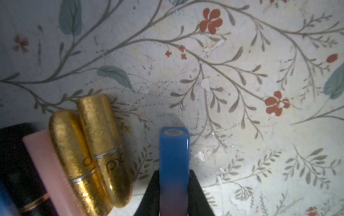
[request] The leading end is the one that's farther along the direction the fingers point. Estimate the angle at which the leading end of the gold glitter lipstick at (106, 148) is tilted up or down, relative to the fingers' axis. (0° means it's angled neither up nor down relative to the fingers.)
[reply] 70° up
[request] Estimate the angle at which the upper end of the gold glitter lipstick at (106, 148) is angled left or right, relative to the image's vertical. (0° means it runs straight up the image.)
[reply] 16° left
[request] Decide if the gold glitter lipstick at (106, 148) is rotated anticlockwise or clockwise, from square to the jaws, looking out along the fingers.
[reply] Anticlockwise
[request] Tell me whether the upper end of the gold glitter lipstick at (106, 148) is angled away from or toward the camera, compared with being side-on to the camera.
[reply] Toward
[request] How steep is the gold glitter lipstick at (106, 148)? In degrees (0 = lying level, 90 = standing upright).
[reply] 3°
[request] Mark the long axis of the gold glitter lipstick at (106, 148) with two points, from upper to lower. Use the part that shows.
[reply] (91, 95) and (123, 206)
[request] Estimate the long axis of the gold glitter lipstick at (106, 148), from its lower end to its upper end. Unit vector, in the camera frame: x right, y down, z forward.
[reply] x=-0.22, y=-0.97, z=-0.12
